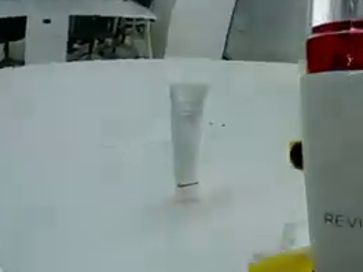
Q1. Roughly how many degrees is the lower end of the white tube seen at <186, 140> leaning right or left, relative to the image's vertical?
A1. 1° left.

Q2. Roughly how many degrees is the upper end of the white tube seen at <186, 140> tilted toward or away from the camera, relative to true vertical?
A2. 1° away from the camera.

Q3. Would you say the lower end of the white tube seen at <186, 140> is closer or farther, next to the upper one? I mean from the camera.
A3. Farther.

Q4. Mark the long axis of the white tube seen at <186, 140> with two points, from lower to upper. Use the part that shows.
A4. <187, 197> and <189, 82>

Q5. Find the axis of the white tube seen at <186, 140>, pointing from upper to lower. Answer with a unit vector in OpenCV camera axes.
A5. [-0.02, 0.89, 0.45]

